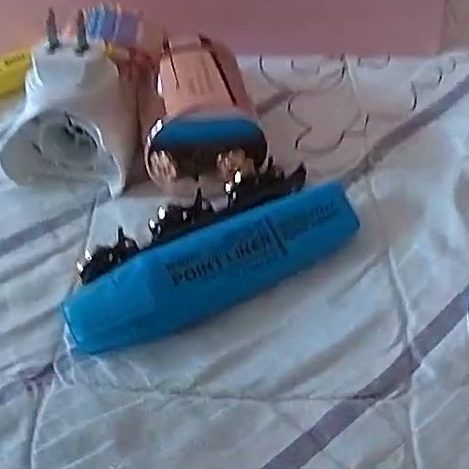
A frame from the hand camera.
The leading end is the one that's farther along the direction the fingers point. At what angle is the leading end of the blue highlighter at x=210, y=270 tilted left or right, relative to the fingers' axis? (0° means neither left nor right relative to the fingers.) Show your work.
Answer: Ends: right x=350, y=203; left x=68, y=331
Axis, left to right (right, down, forward): [0.88, -0.40, 0.26]
Fingers: [-0.02, -0.46, 0.89]
Result: 66° right
